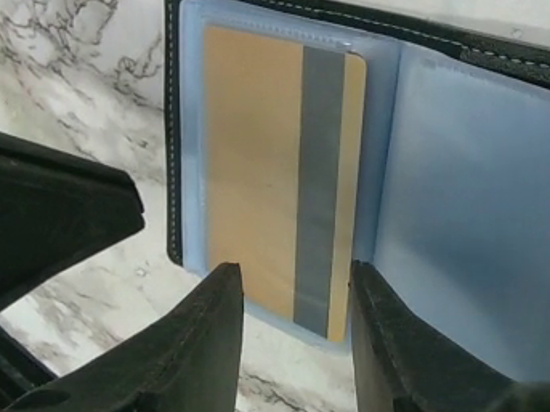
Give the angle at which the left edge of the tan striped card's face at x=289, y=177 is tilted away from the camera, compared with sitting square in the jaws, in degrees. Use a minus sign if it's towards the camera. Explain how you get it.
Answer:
Normal (right, down, forward): [-0.60, 0.34, -0.72]
Line between the fingertips: [1.00, -0.01, -0.07]
Result: 33
